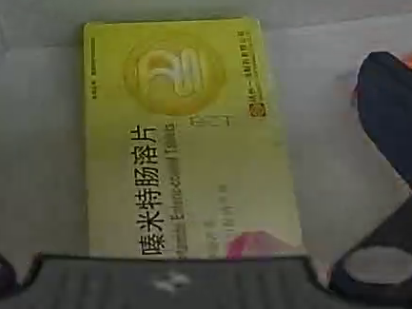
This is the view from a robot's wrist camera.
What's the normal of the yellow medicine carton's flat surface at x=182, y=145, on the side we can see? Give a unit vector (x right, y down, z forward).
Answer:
x=0.10, y=-0.44, z=-0.89
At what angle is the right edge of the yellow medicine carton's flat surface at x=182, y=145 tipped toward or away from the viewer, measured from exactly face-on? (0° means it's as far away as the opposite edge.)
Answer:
5 deg away
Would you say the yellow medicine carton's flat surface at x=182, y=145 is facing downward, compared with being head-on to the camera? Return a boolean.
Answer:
false
